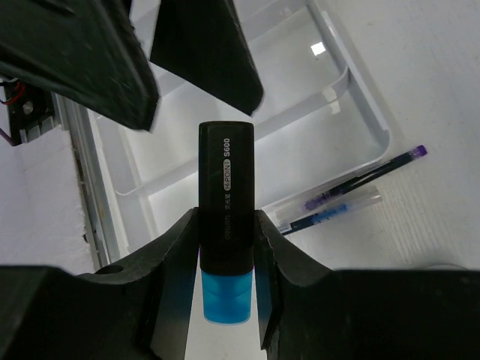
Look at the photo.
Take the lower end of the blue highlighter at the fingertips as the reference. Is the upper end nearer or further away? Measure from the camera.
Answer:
nearer
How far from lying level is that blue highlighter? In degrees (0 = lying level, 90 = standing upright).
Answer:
13 deg
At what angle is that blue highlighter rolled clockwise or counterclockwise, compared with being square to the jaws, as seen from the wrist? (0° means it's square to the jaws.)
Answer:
0 deg
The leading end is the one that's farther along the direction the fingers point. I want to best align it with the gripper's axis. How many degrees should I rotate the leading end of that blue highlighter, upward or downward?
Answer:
turn it 50 deg downward
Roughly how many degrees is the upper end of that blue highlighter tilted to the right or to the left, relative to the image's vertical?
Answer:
0 deg
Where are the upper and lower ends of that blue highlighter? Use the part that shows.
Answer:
(227, 121) and (227, 324)
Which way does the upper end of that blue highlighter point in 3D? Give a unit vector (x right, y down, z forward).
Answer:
x=0.01, y=-0.99, z=-0.17
